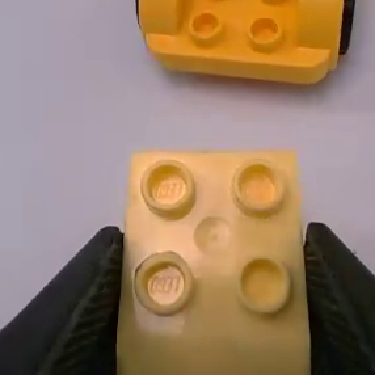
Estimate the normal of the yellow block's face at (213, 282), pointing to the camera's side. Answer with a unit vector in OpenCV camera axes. x=-0.07, y=-0.27, z=-0.96
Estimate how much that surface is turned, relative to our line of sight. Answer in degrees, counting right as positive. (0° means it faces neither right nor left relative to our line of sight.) -1
